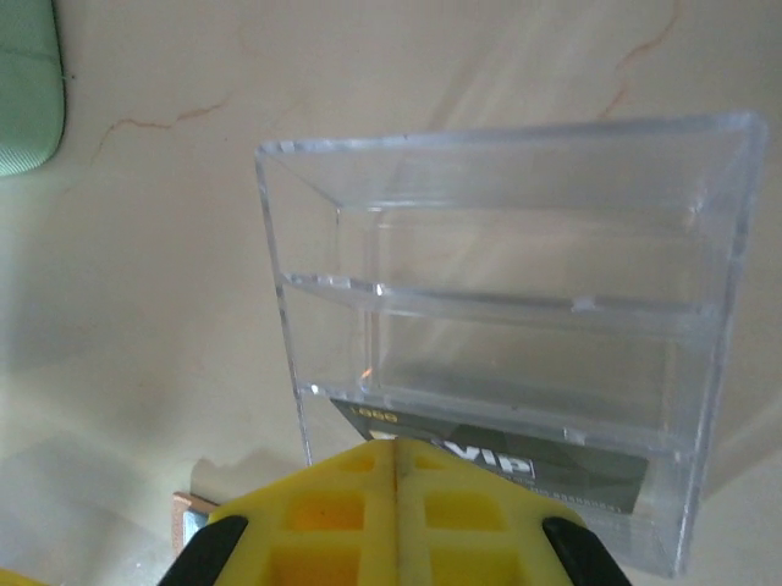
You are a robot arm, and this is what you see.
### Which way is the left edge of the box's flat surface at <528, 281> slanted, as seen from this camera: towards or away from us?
Away.

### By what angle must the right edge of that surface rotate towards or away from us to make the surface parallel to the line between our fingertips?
Turn it away from us by 24 degrees.

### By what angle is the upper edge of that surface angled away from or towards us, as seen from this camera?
Towards by 8 degrees.

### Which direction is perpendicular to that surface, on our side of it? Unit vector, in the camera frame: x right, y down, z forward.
x=-0.42, y=0.17, z=-0.89

